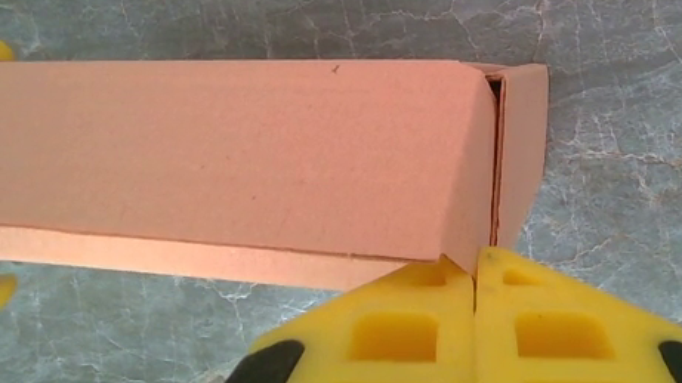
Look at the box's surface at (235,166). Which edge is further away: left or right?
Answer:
Left
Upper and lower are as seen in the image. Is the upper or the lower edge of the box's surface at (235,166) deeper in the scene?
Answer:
Upper
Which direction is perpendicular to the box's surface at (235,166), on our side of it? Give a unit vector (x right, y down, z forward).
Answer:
(-0.37, -0.51, -0.78)
